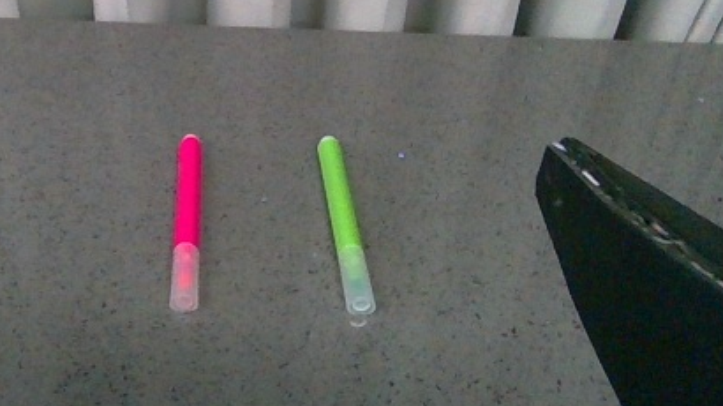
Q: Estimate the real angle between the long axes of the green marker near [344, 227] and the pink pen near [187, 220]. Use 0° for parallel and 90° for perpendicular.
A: 1 deg
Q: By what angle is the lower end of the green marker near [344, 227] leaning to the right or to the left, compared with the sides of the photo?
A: Right by 11 deg
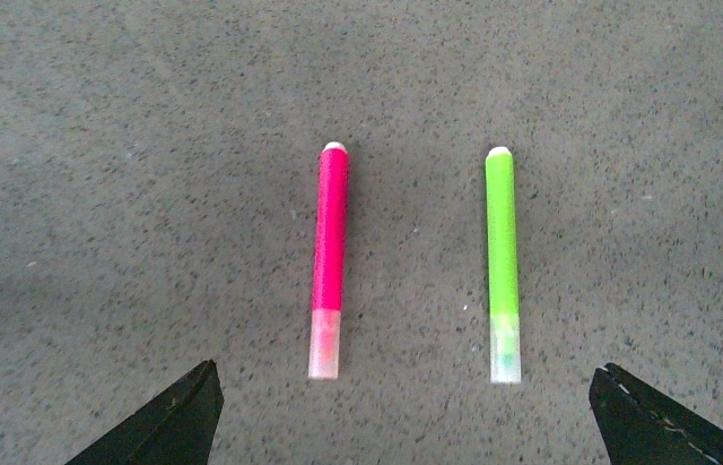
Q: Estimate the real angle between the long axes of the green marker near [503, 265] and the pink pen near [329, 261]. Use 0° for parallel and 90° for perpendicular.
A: 2 deg
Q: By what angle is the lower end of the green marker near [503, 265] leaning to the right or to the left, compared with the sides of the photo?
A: Right by 2 deg
